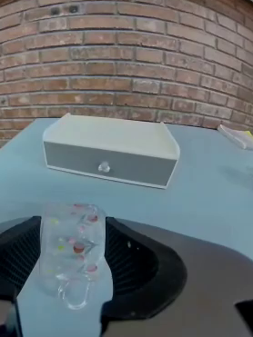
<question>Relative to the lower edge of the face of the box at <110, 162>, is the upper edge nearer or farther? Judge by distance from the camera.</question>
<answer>nearer</answer>
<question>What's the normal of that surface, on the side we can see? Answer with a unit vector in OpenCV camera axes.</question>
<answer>(-0.01, 0.57, -0.82)</answer>
